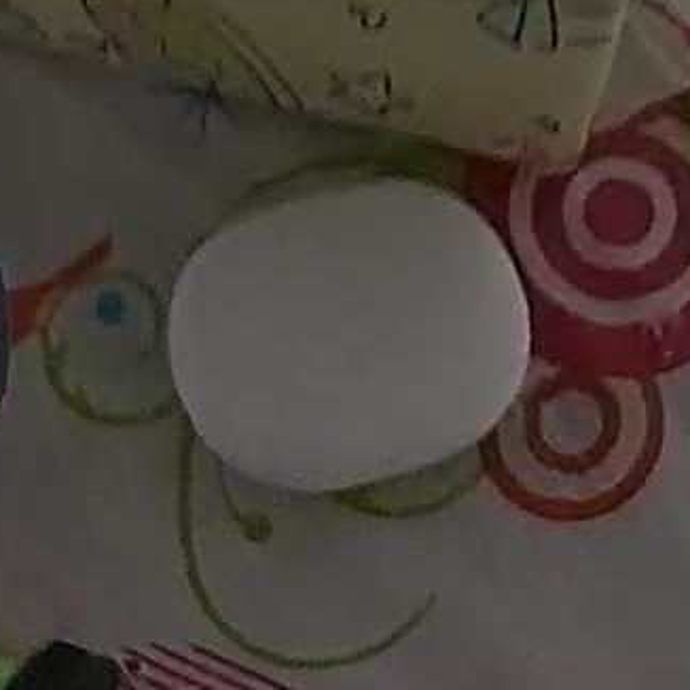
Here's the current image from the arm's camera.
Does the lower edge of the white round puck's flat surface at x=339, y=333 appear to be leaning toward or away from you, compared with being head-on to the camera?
toward
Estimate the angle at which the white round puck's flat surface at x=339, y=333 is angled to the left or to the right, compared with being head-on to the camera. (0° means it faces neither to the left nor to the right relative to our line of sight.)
left by 6 degrees
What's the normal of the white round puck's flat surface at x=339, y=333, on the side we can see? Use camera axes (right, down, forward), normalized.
x=-0.10, y=-0.21, z=-0.97
